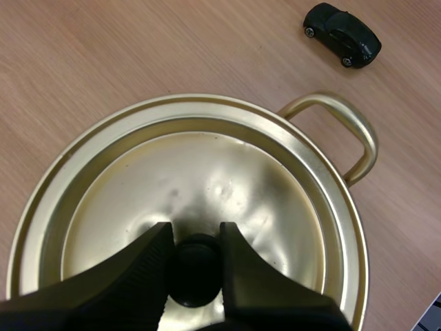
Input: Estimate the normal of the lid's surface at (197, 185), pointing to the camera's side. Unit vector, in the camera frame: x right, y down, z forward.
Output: [0.01, -0.08, -1.00]
